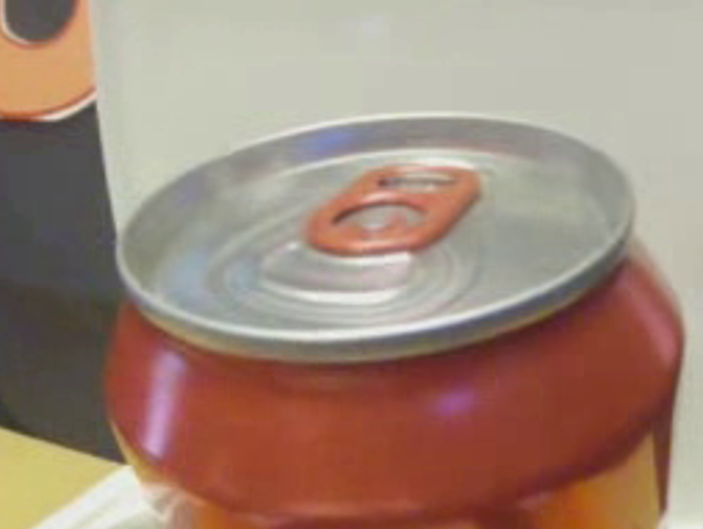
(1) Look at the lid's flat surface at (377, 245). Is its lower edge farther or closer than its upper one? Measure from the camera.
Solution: closer
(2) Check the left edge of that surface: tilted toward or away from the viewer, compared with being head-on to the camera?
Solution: away
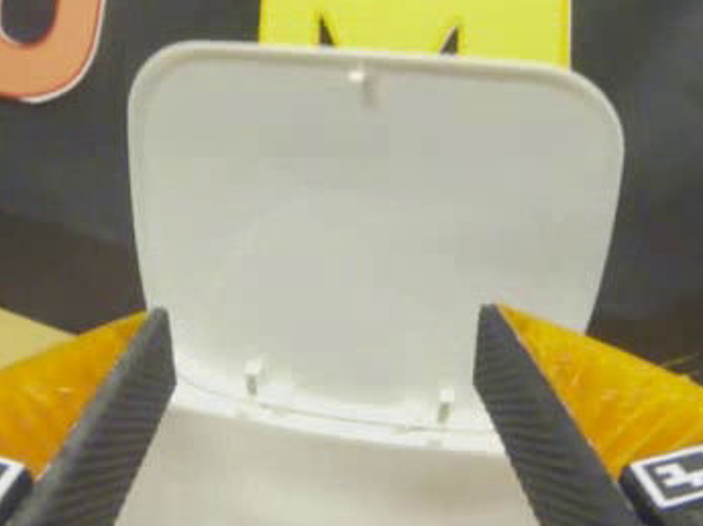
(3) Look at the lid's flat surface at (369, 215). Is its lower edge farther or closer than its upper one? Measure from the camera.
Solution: farther
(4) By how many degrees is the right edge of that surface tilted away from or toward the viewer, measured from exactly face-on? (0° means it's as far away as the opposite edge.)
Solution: toward by 12°
